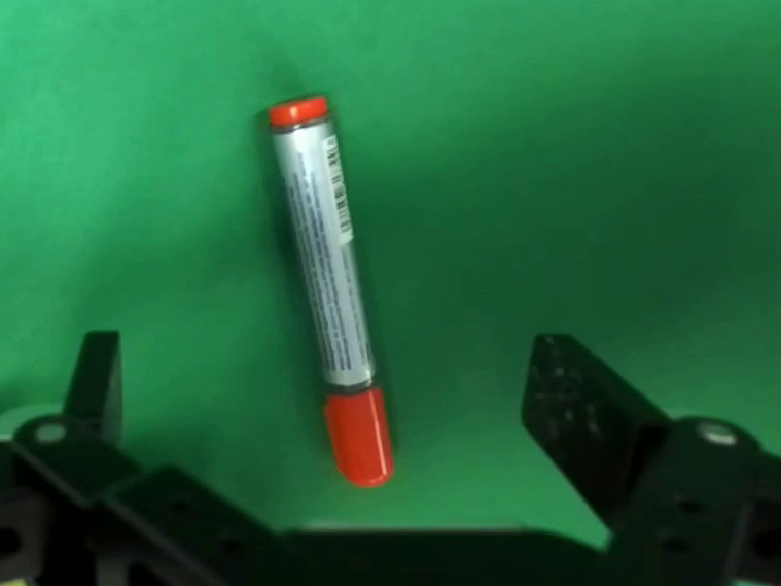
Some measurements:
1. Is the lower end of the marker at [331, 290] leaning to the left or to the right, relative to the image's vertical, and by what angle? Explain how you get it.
Ends: lower [365, 487]; upper [299, 99]
Result: Right by 10°
